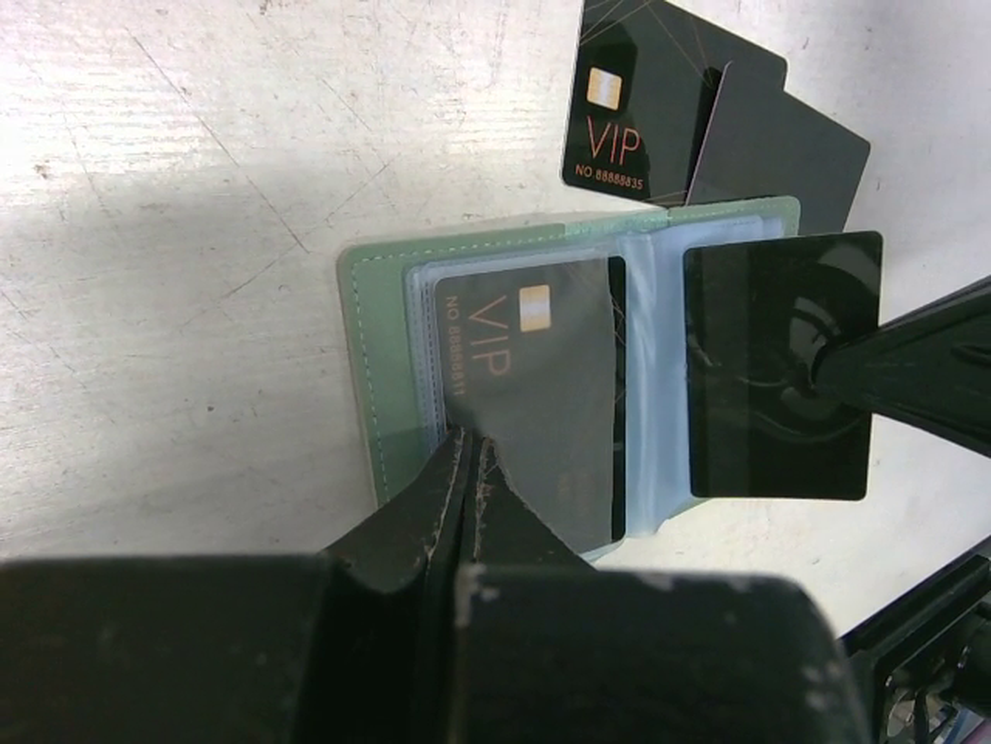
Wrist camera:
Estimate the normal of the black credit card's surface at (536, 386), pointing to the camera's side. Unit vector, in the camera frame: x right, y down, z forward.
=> x=0.48, y=0.17, z=-0.86
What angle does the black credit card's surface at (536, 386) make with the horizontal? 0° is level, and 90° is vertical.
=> 4 deg
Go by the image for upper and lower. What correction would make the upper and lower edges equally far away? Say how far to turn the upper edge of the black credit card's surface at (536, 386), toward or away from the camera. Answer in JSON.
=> {"turn": "away", "degrees": 13}
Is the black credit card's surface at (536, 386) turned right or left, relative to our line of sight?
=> right
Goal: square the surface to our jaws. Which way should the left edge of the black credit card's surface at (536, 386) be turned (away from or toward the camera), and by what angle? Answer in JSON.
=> {"turn": "away", "degrees": 29}
